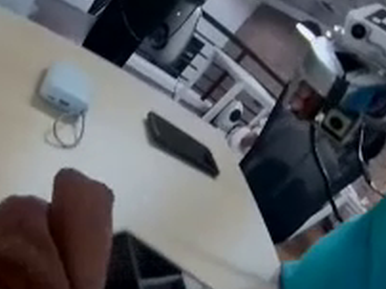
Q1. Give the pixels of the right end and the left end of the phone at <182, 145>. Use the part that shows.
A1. <221, 172> and <144, 121>

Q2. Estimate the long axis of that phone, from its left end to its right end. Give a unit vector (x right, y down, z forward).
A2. x=0.73, y=0.50, z=0.47

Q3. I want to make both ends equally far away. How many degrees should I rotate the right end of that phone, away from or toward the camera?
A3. turn it toward the camera by 27°

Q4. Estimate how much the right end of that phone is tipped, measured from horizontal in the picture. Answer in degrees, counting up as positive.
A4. -34

